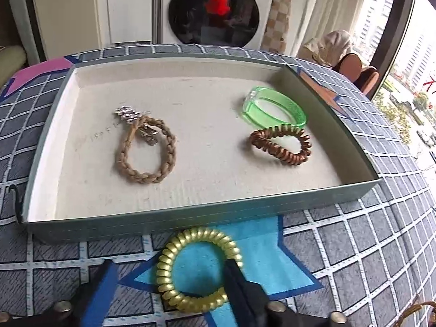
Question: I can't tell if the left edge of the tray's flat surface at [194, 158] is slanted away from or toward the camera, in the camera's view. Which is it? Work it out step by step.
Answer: Normal (right, down, forward): [0.22, -0.63, -0.75]
Result: Toward.

